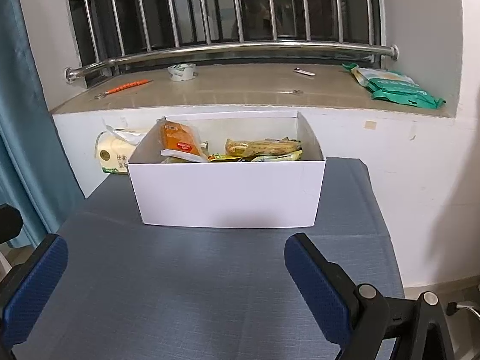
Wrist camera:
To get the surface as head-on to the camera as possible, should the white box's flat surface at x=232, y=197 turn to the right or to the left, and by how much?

Turn it right by 4°

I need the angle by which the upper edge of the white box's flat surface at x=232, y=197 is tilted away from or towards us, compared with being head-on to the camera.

Towards by 38°

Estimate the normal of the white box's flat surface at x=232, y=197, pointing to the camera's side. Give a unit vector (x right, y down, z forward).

(-0.02, 0.56, -0.83)

